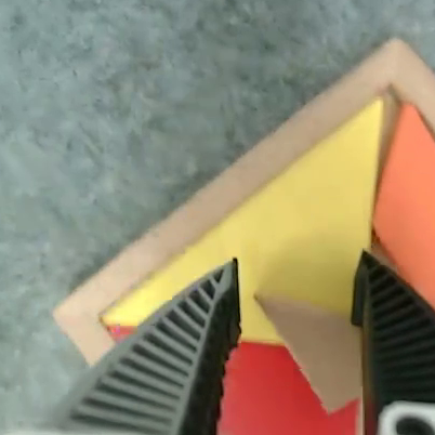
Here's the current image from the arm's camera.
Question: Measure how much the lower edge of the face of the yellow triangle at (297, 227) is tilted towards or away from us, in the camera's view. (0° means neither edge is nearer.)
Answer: 0 degrees.

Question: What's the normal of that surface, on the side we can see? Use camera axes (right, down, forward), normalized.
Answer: x=-0.19, y=-0.02, z=-0.98

